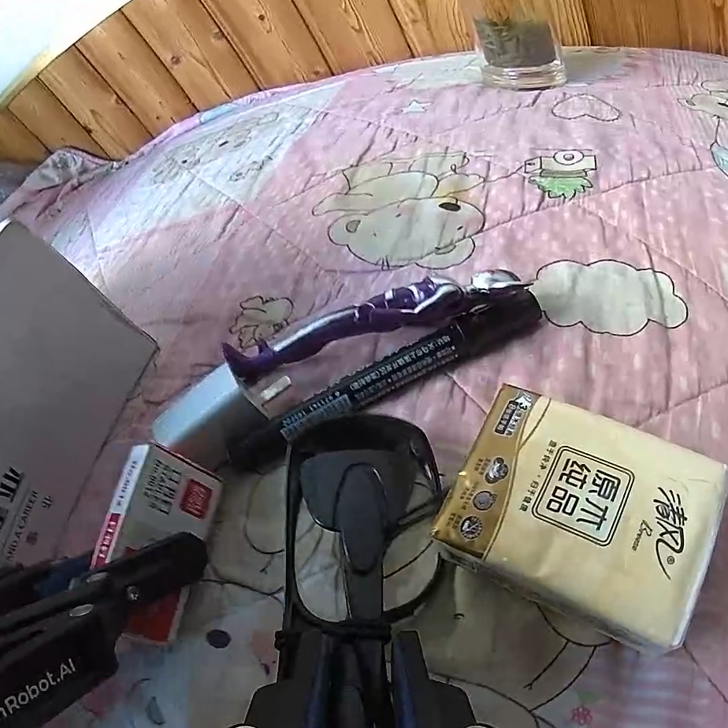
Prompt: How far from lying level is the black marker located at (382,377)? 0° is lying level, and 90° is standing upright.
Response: 1°.

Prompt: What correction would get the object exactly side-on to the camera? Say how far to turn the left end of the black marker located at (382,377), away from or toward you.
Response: Turn it toward me by 1°.

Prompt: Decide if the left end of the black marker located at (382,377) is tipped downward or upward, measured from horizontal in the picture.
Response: Down.

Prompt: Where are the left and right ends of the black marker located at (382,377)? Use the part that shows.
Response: (229,459) and (539,305)

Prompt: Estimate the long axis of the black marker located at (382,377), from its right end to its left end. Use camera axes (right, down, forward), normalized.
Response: (-0.89, 0.46, 0.03)

